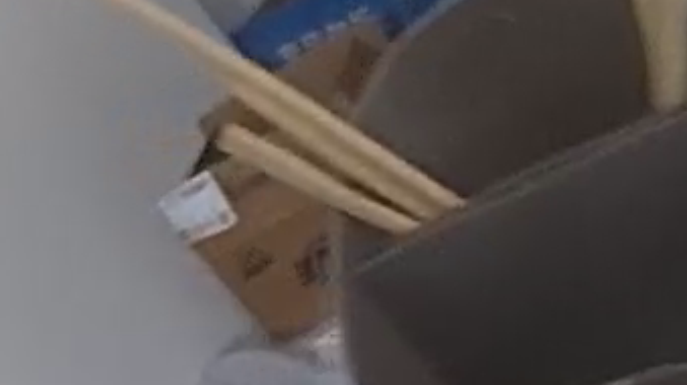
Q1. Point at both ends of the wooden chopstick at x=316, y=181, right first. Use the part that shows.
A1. x=415, y=233 and x=218, y=129

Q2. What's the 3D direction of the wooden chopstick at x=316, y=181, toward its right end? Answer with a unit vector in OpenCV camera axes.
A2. x=0.88, y=0.47, z=-0.04

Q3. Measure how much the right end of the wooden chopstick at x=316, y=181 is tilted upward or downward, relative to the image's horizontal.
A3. 28° downward

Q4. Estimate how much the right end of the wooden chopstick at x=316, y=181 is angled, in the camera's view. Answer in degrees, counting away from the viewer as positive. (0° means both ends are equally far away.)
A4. -4

